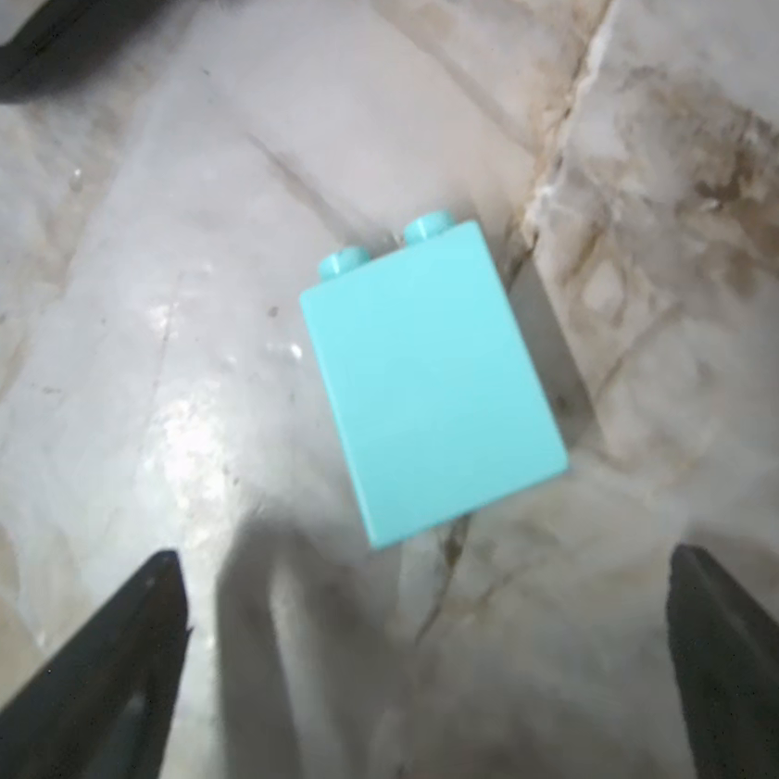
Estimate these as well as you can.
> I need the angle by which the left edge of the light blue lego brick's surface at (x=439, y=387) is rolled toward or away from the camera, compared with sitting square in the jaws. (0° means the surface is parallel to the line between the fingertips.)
6 degrees away from the camera
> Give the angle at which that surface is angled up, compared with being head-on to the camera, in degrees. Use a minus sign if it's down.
0
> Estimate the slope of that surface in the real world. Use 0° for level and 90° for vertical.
1 degree
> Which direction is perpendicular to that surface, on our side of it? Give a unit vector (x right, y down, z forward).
x=-0.16, y=0.00, z=-0.99
